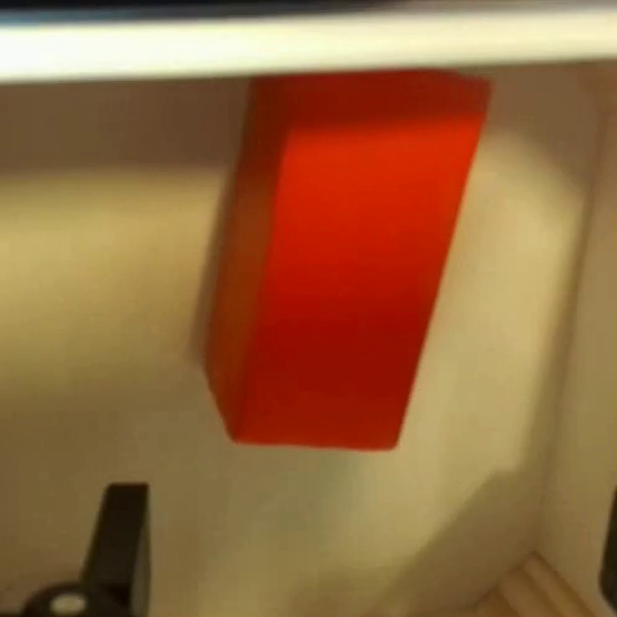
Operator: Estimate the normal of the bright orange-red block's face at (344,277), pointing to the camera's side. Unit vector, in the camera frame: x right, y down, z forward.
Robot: [0.18, 0.36, -0.91]
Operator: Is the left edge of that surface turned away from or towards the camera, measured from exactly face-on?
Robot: towards the camera
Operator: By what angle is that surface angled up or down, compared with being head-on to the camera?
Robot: down by 20°
